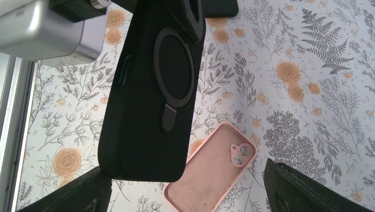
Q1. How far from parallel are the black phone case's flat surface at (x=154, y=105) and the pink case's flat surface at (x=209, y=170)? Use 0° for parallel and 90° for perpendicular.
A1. 57°

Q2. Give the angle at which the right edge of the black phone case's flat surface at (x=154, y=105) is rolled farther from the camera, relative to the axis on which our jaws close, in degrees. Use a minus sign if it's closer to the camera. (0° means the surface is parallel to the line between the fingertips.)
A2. 62

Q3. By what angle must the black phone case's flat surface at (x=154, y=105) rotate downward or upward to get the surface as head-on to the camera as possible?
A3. turn it 1° upward

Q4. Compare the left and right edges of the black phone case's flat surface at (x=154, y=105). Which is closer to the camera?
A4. the left edge

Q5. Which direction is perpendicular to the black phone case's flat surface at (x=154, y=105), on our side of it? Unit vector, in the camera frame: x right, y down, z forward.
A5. x=0.87, y=0.02, z=-0.50

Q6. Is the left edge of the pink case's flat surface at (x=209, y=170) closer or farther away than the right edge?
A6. closer

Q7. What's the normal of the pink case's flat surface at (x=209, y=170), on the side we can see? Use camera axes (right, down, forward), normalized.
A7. x=0.08, y=-0.27, z=-0.96

